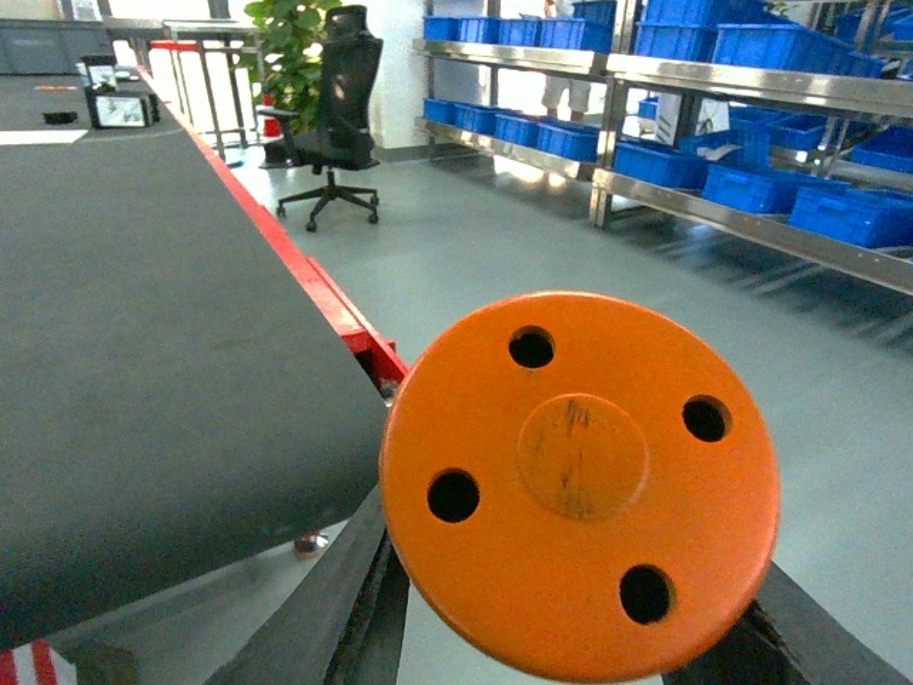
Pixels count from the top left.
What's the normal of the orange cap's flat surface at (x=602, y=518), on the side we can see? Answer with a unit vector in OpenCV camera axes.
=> [-0.03, -0.20, -0.98]
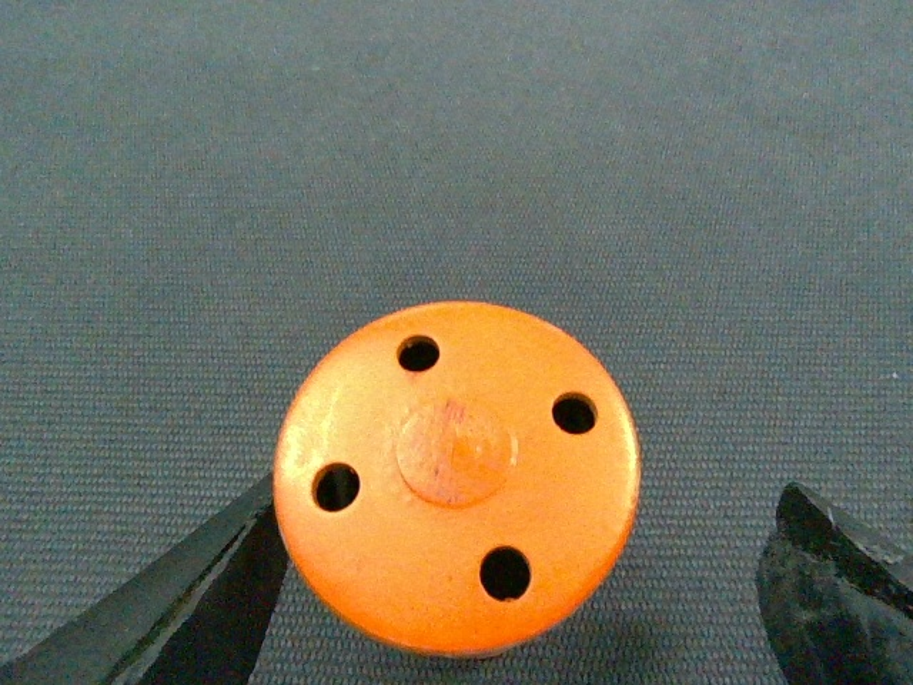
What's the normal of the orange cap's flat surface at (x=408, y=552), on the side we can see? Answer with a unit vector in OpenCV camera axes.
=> [-0.06, -0.42, -0.91]
